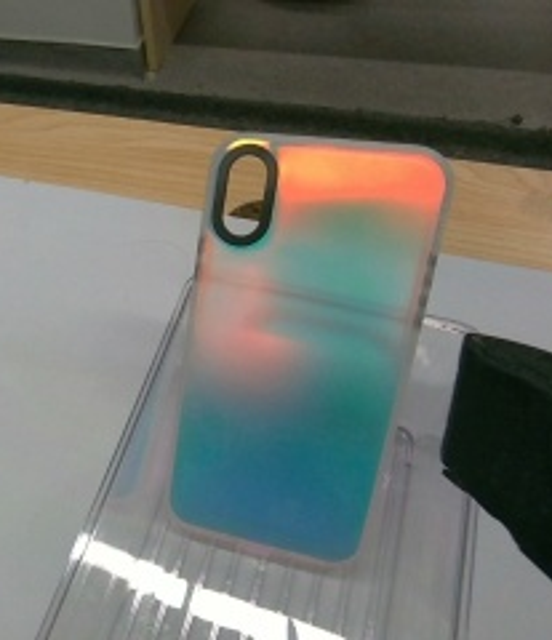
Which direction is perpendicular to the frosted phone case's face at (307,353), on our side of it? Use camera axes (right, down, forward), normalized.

(-0.06, 0.21, -0.98)

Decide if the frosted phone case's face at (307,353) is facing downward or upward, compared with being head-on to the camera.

downward

